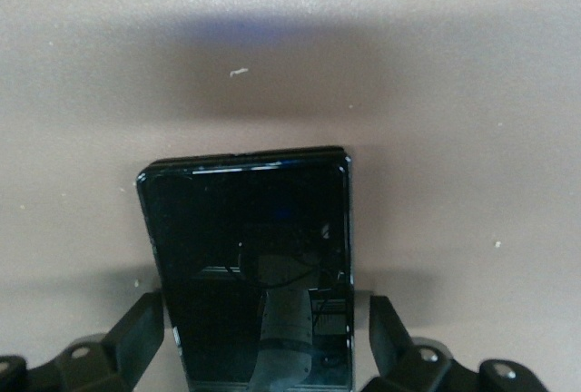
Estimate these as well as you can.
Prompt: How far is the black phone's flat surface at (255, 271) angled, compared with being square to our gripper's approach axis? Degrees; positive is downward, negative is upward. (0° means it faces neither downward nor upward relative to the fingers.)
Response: 13

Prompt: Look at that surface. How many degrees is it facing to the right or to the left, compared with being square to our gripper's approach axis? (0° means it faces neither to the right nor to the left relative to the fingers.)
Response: 1 degree to the left

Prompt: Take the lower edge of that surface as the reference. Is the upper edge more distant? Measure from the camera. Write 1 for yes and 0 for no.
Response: 0

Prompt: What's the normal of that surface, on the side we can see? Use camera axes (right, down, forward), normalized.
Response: [-0.01, 0.40, -0.92]

